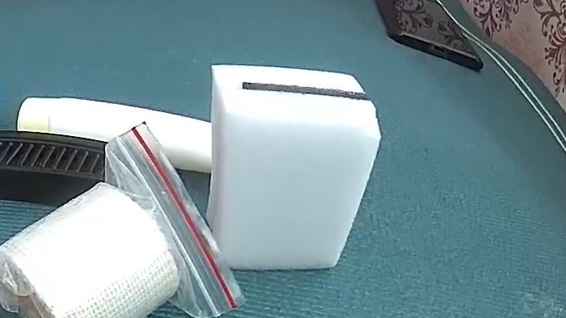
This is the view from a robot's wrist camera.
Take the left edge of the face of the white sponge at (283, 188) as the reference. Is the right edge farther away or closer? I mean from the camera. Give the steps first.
Normal (right, down, forward): [0.19, 0.56, -0.81]
Result: farther away
